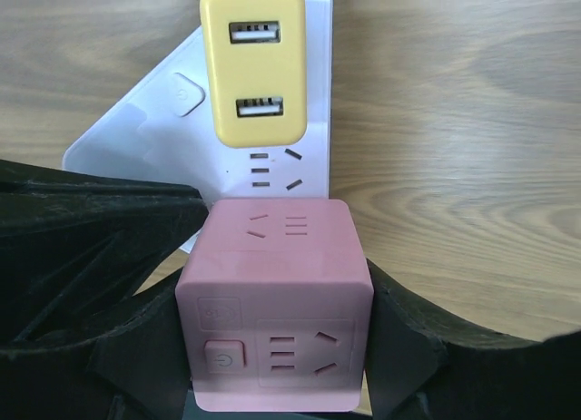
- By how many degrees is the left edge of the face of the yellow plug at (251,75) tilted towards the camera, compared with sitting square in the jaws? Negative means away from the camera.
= 0
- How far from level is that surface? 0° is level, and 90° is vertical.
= 12 degrees.
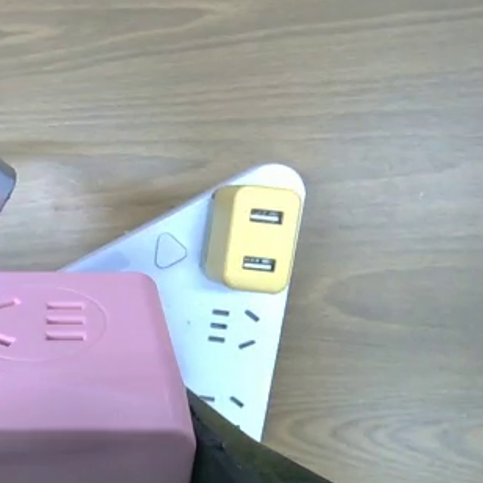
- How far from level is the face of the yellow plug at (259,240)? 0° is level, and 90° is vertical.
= 11 degrees.
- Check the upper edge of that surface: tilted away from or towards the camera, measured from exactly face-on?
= Towards the camera.
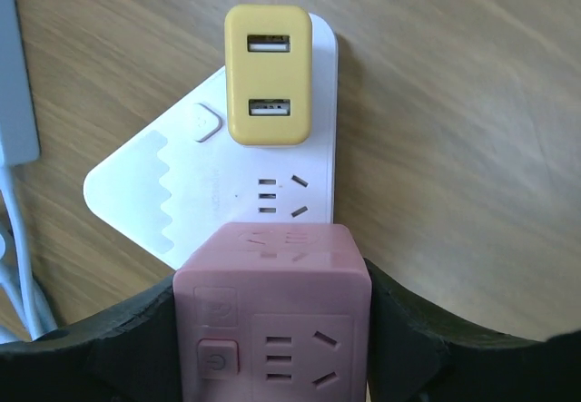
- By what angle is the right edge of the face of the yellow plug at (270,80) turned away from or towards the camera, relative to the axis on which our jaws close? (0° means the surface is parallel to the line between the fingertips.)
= Towards the camera by 1 degree.
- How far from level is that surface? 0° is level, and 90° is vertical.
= 16 degrees.
